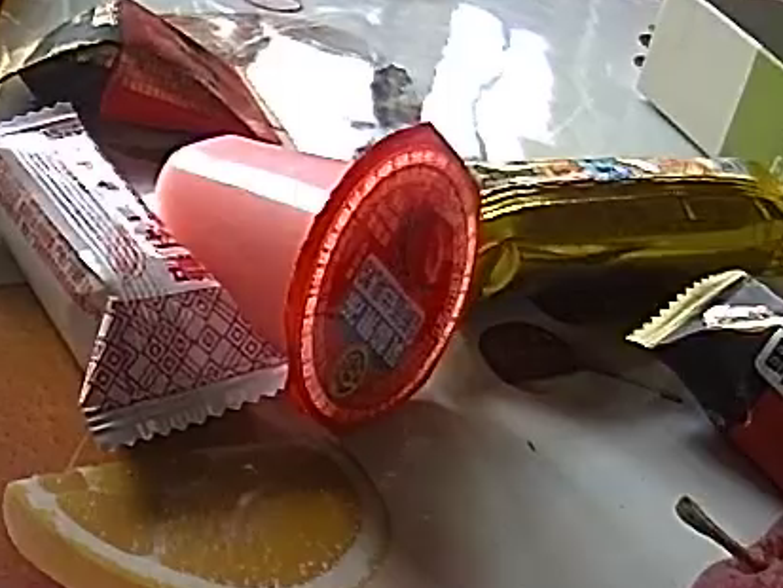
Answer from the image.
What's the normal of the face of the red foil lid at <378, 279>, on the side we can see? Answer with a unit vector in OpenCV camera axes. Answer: x=0.78, y=0.33, z=-0.53
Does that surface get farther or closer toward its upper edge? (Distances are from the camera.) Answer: closer
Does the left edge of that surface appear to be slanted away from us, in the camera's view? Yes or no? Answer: no
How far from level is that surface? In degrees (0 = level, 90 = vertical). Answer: 75°
